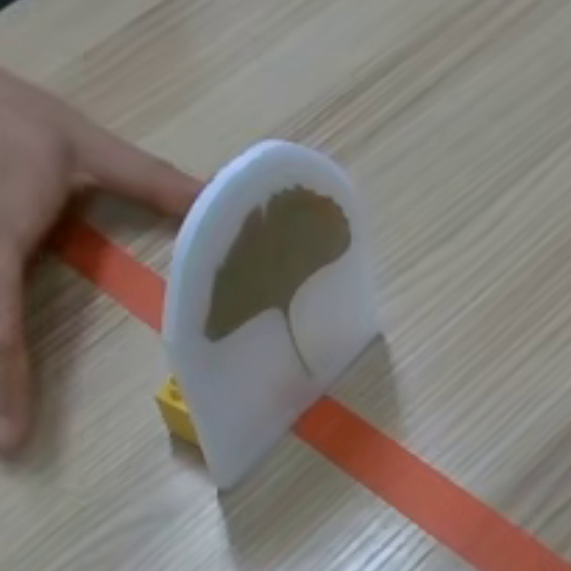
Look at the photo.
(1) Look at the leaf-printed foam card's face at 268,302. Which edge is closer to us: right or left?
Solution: The left edge
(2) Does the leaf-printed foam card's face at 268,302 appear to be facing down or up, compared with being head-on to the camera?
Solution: Down
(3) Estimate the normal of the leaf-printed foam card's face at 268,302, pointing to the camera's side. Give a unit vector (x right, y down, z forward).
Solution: [0.72, 0.35, -0.60]
